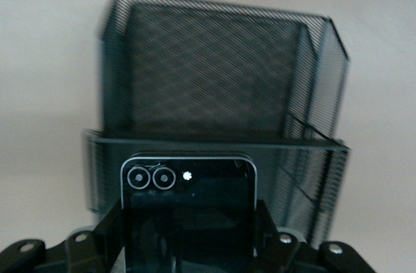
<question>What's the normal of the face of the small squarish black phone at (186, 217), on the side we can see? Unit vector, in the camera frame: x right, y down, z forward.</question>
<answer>[0.02, 0.18, -0.98]</answer>
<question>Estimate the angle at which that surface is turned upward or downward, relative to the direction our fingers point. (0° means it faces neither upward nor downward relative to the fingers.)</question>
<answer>0 degrees.</answer>
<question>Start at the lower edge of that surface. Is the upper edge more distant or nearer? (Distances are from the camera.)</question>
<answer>Nearer.</answer>
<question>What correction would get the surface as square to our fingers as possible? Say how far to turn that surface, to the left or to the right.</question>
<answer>Turn it left by 1 degree.</answer>
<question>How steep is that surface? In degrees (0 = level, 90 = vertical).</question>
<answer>10 degrees.</answer>
